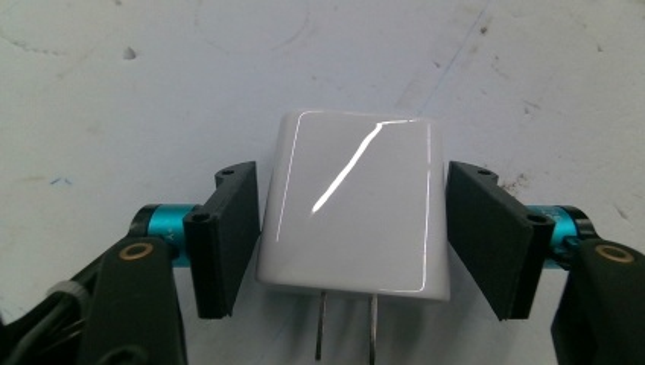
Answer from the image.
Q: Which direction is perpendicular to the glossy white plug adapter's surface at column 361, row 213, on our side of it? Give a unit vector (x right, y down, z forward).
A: [-0.01, -0.35, -0.94]
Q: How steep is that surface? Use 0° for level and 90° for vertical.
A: 2 degrees
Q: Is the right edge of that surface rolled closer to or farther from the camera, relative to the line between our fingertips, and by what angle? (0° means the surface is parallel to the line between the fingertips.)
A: 0 degrees
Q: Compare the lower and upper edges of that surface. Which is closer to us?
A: lower
